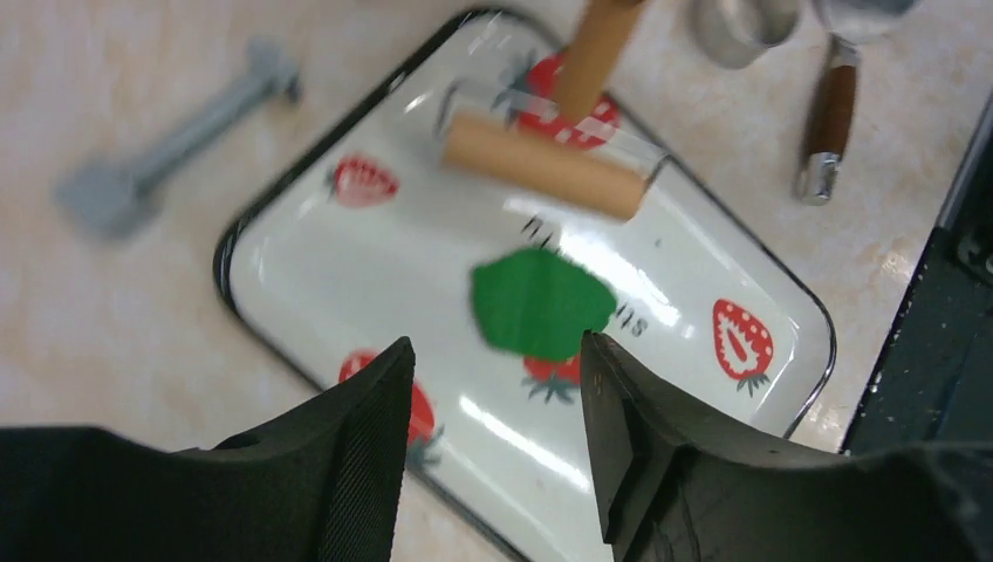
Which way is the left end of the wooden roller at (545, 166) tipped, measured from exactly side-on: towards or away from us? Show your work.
Ends: left (448, 132); right (641, 201)
Axis, right to left (right, down, forward): (-0.94, -0.30, -0.14)
Result: towards
